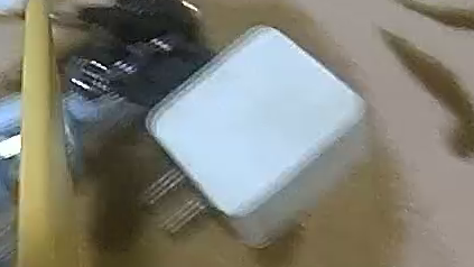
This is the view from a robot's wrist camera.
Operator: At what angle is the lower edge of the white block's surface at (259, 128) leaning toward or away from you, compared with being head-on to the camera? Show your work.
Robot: Normal (right, down, forward): x=-0.26, y=-0.50, z=-0.83
Result: toward by 31 deg
